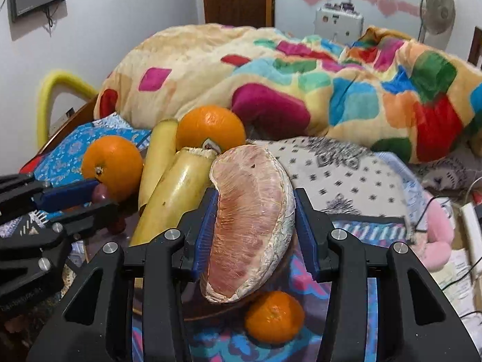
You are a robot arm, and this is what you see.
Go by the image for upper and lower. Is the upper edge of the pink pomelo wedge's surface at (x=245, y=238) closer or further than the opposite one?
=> Further
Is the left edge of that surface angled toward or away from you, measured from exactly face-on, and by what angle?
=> Away by 25°
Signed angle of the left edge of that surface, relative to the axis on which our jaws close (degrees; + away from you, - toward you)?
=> 23
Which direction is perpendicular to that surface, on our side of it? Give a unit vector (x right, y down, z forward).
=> x=-0.43, y=-0.47, z=-0.77
